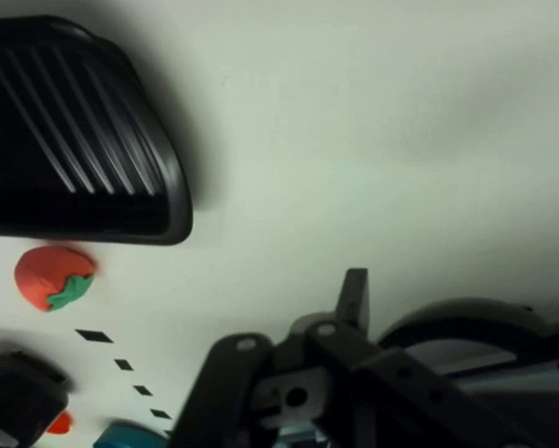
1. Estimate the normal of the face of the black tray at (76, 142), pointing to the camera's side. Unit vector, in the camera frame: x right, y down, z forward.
x=-0.38, y=0.67, z=-0.64
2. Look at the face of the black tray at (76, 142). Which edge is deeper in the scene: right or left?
left
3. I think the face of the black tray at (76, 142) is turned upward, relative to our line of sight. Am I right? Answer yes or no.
no
